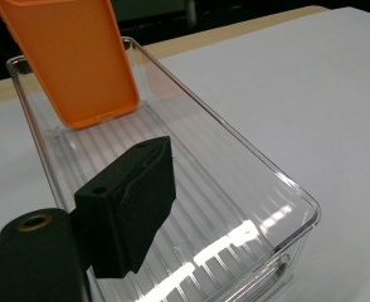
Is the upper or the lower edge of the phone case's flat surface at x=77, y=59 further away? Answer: lower
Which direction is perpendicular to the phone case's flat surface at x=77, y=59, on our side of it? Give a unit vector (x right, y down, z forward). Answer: [0.42, 0.49, -0.77]
